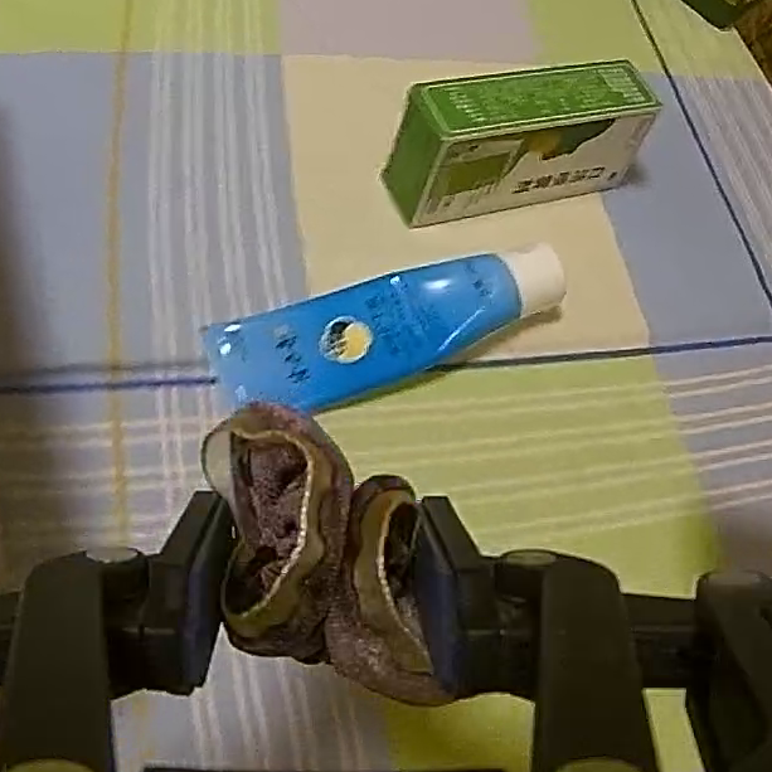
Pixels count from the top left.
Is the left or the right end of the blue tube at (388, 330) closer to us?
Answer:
left
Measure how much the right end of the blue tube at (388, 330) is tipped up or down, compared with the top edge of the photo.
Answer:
up by 19 degrees
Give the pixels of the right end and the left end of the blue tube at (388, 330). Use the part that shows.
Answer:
(562, 269) and (214, 390)
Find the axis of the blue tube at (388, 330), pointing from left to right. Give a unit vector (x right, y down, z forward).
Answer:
x=0.92, y=-0.33, z=0.20
